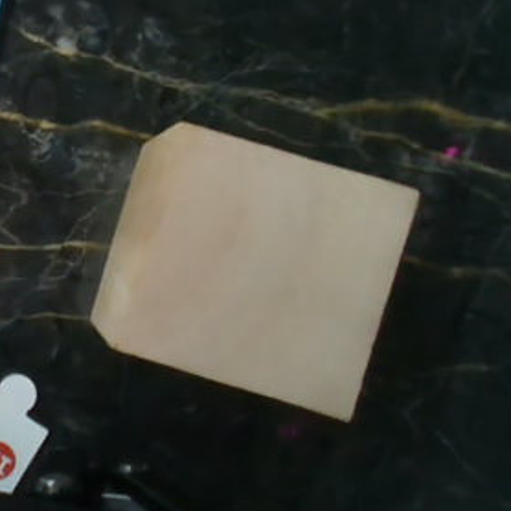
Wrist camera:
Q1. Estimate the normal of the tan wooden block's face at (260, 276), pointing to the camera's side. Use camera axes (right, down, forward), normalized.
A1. x=0.26, y=0.02, z=-0.97

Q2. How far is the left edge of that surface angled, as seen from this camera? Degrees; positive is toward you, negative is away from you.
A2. 15

